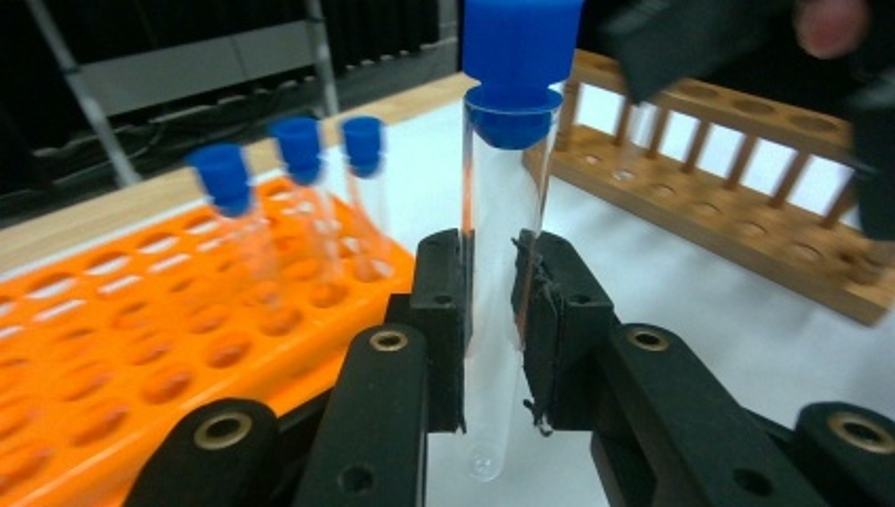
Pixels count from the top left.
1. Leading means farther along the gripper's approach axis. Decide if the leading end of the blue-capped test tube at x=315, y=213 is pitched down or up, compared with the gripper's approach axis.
down
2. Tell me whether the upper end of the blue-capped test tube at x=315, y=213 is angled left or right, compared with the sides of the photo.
left
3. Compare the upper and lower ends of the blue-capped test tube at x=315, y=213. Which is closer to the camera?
the upper end
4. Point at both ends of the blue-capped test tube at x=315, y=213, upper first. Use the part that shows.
x=293, y=118 and x=337, y=303
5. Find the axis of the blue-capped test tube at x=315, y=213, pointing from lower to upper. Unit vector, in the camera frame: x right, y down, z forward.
(0.01, -0.71, -0.70)
